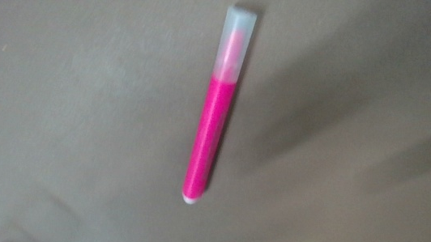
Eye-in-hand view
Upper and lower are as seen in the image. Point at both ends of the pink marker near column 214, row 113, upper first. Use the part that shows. column 244, row 9 and column 187, row 203
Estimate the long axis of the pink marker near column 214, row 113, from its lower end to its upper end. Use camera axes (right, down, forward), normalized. x=0.27, y=-0.86, z=-0.43
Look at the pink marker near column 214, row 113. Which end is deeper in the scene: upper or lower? lower
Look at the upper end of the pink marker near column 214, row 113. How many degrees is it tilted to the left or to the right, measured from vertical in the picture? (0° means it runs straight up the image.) right by 16 degrees
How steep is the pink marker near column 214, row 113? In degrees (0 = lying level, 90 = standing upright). 2 degrees
